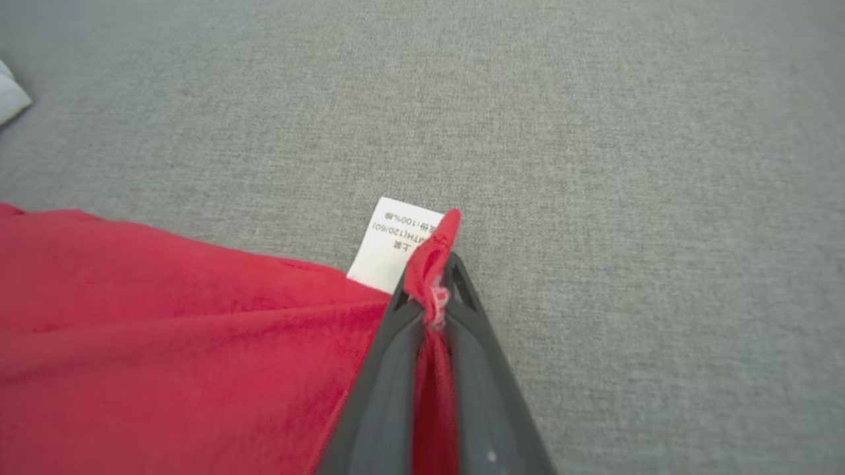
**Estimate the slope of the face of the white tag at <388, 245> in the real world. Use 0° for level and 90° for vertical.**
2 degrees

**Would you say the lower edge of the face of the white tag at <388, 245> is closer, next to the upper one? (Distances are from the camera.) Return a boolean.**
true

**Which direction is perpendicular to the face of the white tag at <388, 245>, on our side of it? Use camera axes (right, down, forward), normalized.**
[-0.06, -0.42, -0.91]

